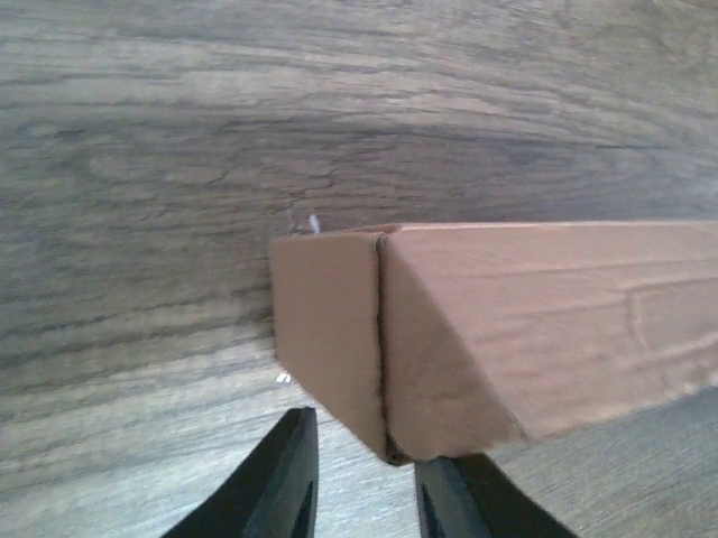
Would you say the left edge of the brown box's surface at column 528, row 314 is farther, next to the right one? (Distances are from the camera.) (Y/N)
N
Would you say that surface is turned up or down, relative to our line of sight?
up
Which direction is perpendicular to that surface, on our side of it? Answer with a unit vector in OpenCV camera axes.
x=0.35, y=-0.64, z=-0.69
